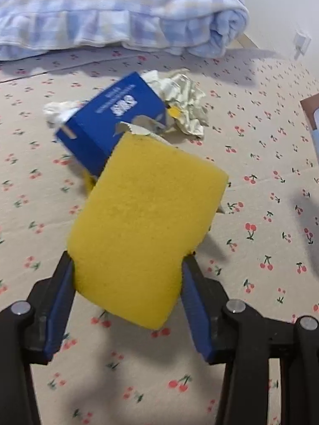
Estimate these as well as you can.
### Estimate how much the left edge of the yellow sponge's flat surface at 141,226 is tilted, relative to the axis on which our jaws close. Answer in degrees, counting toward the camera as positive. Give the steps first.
Normal (right, down, forward): x=0.10, y=-0.15, z=-0.98
Line between the fingertips: x=0.99, y=0.00, z=0.14
Result: -2

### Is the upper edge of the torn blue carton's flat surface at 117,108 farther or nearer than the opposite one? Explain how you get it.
Normal (right, down, forward): x=0.62, y=-0.14, z=-0.77
Result: farther

